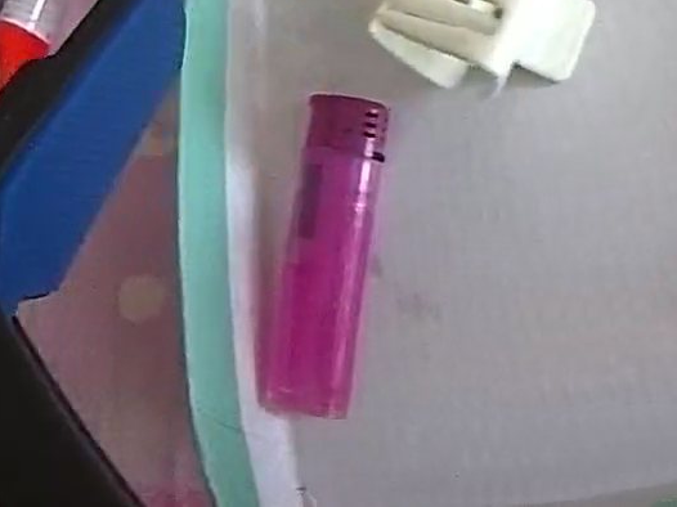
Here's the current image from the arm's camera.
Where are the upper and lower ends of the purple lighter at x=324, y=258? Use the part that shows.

x=353, y=96 and x=300, y=417

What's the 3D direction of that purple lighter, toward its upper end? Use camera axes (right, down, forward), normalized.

(0.17, -0.98, 0.03)

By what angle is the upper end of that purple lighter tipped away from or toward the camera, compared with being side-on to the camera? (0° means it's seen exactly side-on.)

1° away from the camera

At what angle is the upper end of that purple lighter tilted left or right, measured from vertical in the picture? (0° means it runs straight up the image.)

9° right

